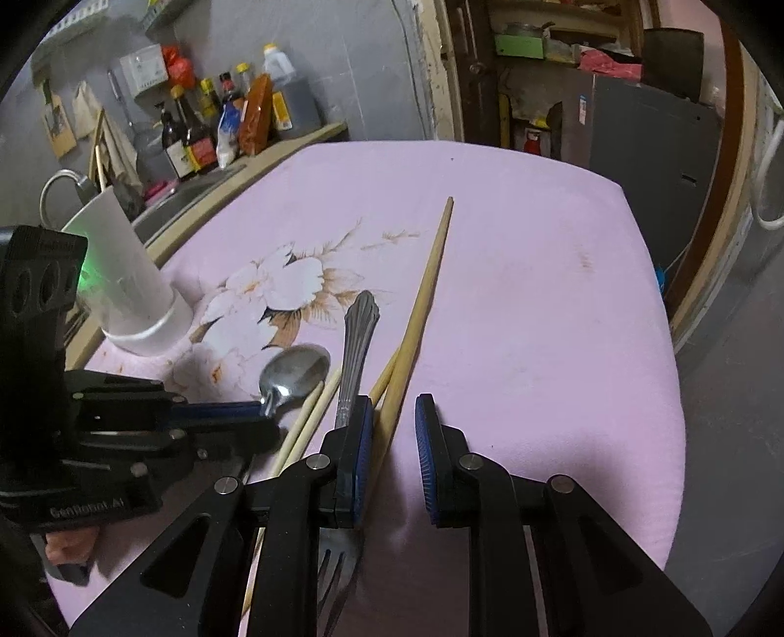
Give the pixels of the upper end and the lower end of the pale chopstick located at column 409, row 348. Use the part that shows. column 451, row 197 and column 363, row 497
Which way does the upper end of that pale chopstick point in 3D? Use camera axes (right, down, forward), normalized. [0.27, -0.75, 0.60]
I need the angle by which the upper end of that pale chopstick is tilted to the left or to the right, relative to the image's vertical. Right by 16 deg
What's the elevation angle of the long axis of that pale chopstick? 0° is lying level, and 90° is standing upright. 0 deg
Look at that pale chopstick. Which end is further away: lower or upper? Upper
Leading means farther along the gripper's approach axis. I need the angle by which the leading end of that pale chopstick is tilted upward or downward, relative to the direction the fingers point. Up by 39 deg
